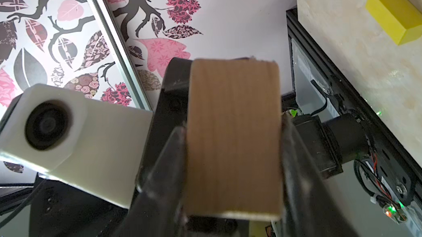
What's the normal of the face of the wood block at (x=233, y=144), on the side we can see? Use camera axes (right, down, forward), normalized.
x=-0.10, y=0.06, z=-0.99

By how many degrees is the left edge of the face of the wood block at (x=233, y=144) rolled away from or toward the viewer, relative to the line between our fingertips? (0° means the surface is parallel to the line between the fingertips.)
away by 2 degrees

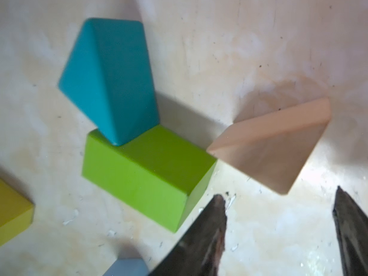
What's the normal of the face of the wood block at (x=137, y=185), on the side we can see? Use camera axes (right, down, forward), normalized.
x=-0.56, y=0.42, z=-0.71

